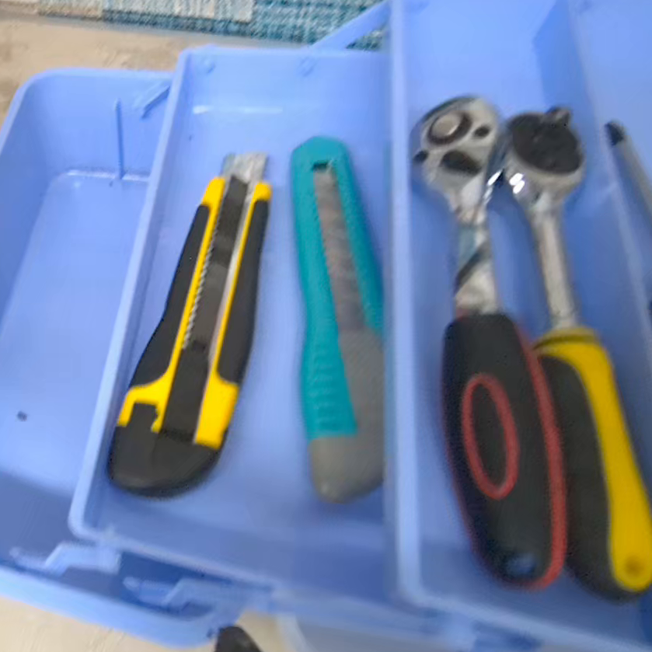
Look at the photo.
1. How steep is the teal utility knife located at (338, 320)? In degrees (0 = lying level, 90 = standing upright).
1°
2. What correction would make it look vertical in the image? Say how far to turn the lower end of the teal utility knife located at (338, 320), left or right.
Turn it left by 4°
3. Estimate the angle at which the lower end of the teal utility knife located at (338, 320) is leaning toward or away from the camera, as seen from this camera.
Toward by 36°
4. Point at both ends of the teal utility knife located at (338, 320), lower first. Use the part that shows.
(352, 502) and (323, 135)
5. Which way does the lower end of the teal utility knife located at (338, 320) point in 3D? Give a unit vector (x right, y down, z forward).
(0.06, 0.84, -0.54)
